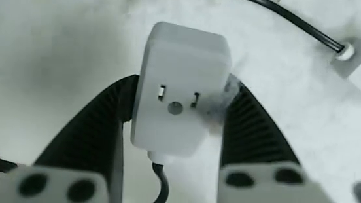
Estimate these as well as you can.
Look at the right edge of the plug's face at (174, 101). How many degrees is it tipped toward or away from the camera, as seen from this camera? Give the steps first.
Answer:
Normal (right, down, forward): x=-0.07, y=0.56, z=-0.83
Result: 6° toward
